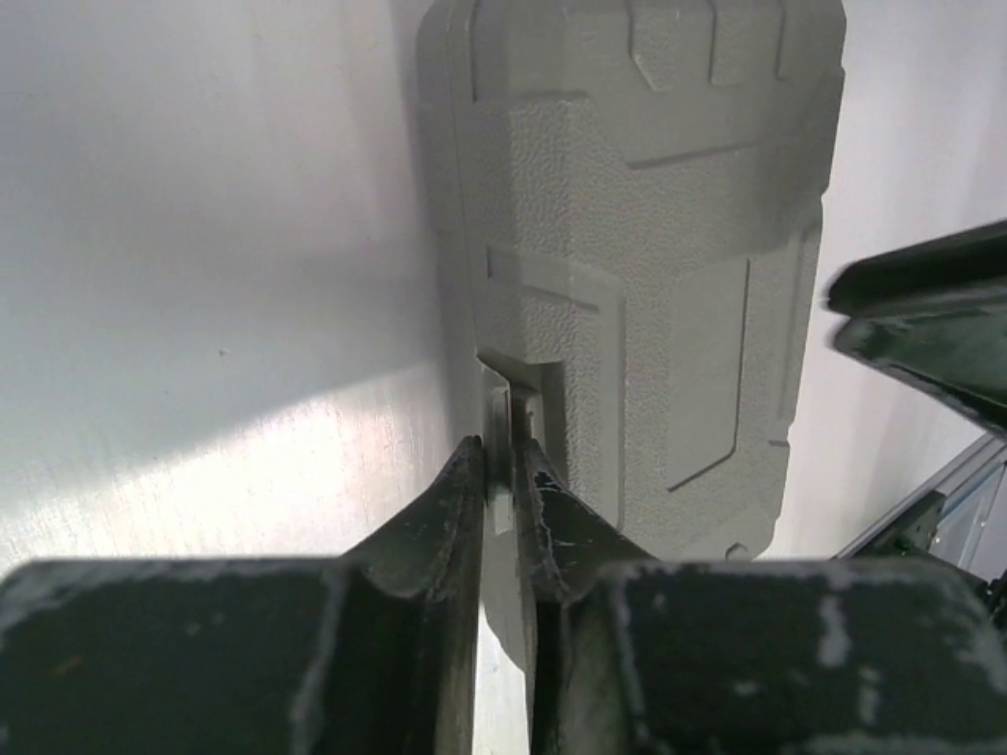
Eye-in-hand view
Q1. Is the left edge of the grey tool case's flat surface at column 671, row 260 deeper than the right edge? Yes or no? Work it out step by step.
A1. Normal (right, down, forward): [0.58, 0.31, -0.75]
Result: no

